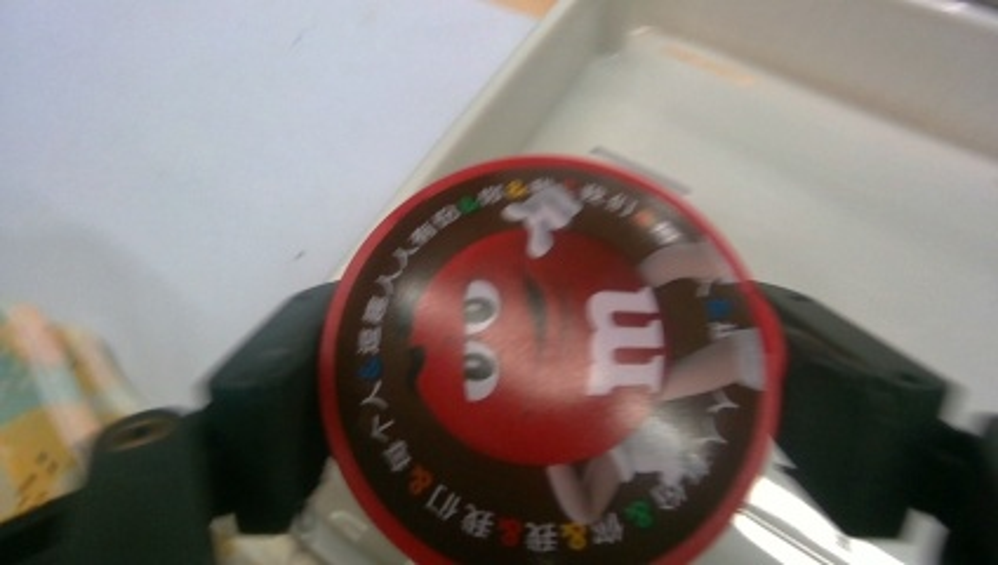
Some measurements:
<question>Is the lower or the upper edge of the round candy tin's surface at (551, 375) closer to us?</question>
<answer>lower</answer>
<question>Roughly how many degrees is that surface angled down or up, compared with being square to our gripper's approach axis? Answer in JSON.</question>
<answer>{"direction": "up", "degrees": 38}</answer>
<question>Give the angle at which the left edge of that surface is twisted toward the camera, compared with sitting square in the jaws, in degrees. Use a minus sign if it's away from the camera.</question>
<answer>-3</answer>
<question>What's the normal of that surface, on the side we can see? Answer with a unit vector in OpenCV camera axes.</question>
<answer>x=-0.04, y=-0.35, z=-0.94</answer>
